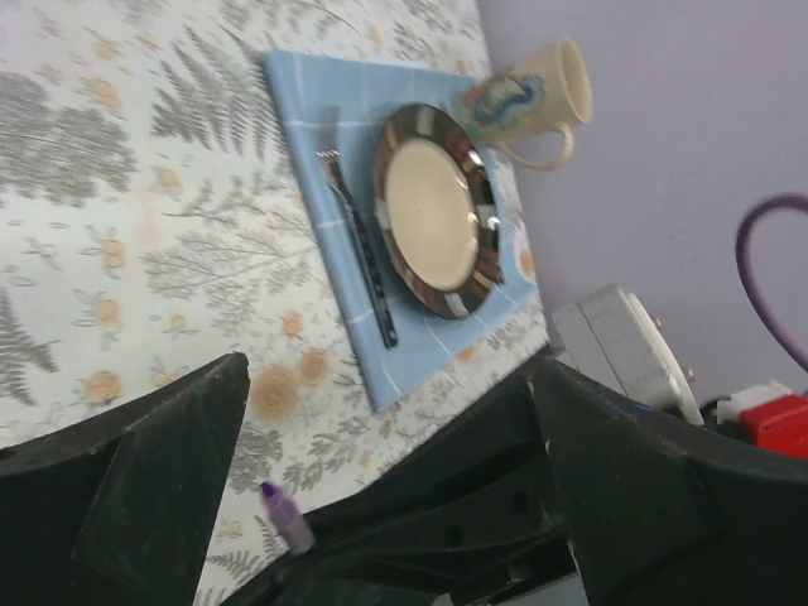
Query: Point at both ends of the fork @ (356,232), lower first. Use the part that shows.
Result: (395,346) and (314,111)
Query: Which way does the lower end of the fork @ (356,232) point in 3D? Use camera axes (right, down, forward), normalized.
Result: [0.32, 0.93, 0.17]
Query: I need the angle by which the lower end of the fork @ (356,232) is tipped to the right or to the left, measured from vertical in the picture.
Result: to the right by 19°
